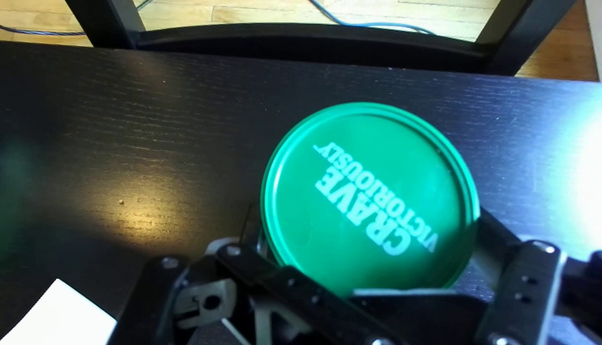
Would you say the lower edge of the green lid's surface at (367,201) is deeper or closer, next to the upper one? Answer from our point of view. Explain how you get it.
Normal (right, down, forward): (0.01, -0.28, -0.96)
Result: Closer.
